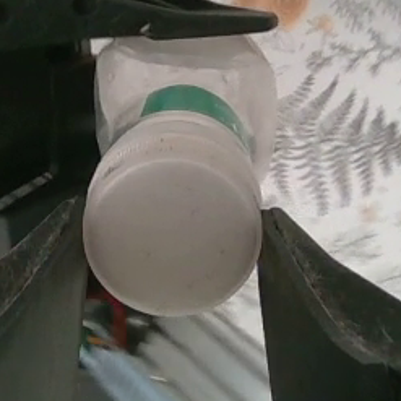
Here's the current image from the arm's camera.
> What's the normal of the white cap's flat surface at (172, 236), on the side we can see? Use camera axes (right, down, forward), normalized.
(0.04, 0.38, -0.92)
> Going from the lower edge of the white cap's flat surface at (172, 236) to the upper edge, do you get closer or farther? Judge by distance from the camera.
Closer.
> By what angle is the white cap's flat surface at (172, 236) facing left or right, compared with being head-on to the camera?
0°.
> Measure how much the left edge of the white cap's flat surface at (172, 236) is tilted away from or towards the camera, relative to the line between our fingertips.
1° towards.
